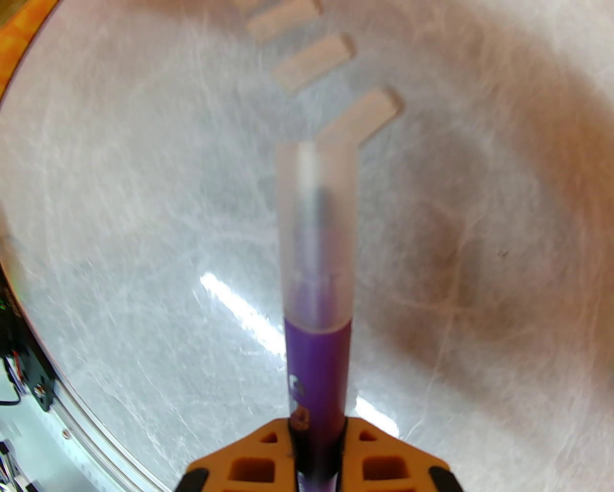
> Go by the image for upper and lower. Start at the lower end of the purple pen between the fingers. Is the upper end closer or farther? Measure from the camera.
closer
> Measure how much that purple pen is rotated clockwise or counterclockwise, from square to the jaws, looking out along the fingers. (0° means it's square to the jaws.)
counterclockwise by 1 degree
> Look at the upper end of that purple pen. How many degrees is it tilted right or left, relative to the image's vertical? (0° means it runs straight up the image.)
left by 1 degree
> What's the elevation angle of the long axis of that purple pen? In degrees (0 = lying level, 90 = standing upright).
7 degrees
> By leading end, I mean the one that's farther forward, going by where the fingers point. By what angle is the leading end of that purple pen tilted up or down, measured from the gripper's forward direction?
up by 75 degrees
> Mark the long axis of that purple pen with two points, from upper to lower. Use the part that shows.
(315, 142) and (319, 490)
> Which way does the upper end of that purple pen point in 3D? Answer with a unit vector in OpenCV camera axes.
(-0.02, -0.99, -0.15)
